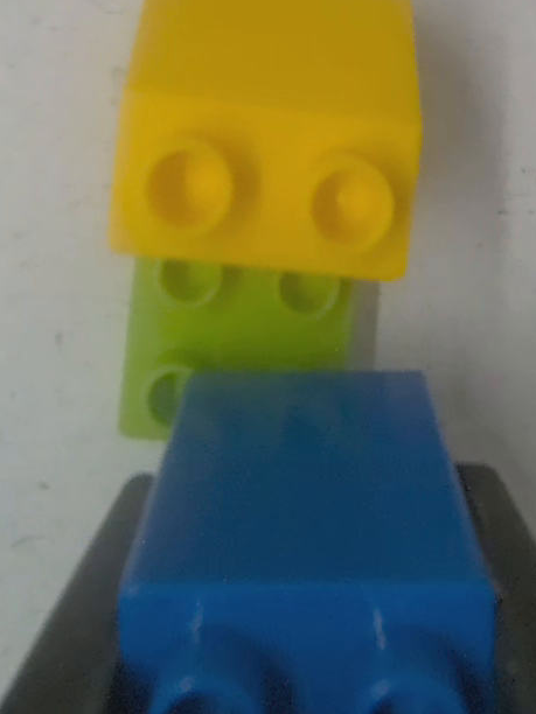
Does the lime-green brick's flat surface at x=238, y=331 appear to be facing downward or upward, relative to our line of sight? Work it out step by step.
Normal (right, down, forward): (0.06, 0.53, -0.84)
Result: Down.
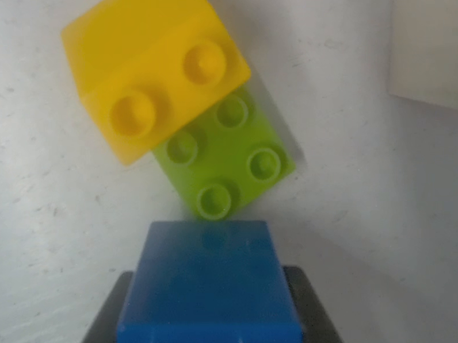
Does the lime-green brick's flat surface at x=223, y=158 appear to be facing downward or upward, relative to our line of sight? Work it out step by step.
Normal (right, down, forward): (0.24, 0.32, -0.92)
Result: Down.
